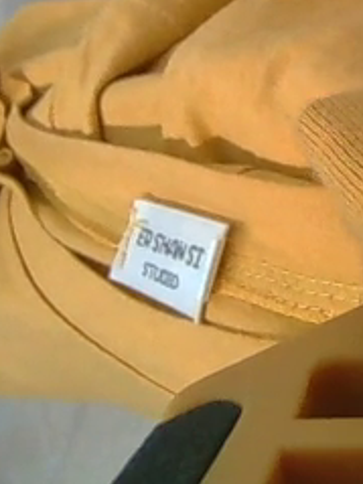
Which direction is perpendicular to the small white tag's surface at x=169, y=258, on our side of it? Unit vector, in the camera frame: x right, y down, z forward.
[-0.87, 0.08, -0.49]
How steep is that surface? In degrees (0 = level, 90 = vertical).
3°
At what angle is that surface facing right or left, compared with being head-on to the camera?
61° left
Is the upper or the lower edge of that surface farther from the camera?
Lower
